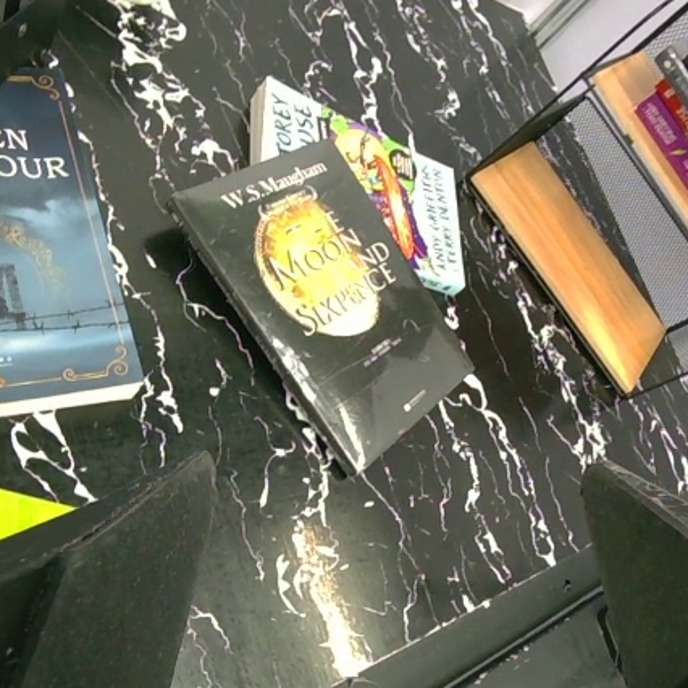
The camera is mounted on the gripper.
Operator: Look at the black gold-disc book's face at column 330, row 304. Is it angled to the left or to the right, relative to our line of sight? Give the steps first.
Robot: Normal (right, down, forward): [0.52, -0.31, -0.79]
Result: Right
